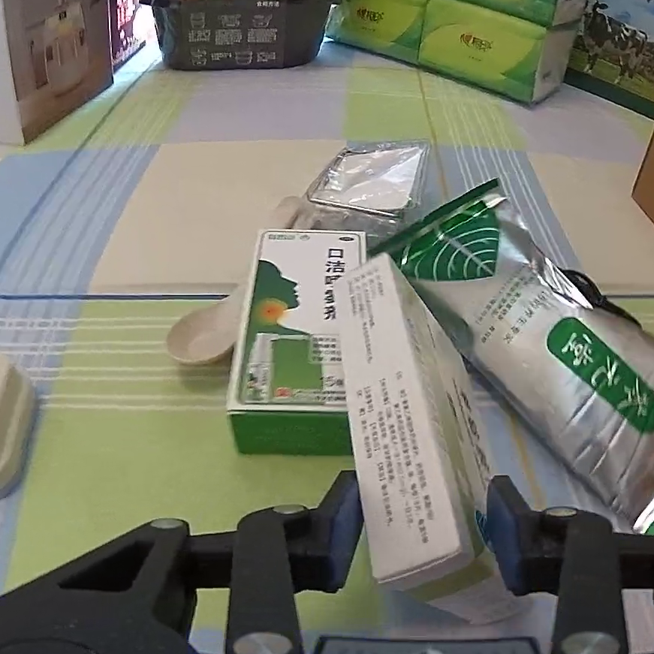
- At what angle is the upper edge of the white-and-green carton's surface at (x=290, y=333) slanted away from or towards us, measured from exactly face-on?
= away from us by 44°
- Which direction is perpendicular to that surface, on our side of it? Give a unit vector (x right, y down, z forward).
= x=0.01, y=-0.70, z=-0.72
